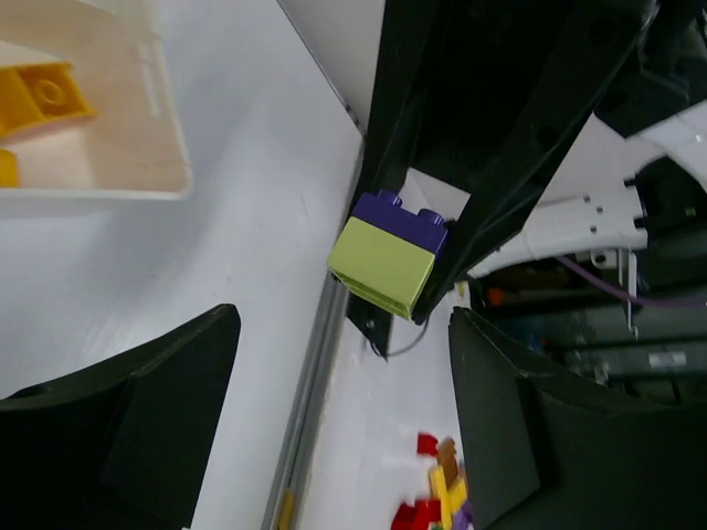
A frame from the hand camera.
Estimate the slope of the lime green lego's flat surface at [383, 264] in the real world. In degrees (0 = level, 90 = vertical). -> 65 degrees
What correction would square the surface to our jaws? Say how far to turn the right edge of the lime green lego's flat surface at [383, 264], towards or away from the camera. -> turn it away from the camera by 6 degrees
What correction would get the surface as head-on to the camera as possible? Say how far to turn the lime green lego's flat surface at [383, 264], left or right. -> turn it right by 3 degrees
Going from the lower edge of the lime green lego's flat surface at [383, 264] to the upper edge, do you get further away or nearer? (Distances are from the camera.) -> further away
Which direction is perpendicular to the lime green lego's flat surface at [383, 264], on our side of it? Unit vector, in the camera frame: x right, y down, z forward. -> x=-0.12, y=-0.21, z=-0.97
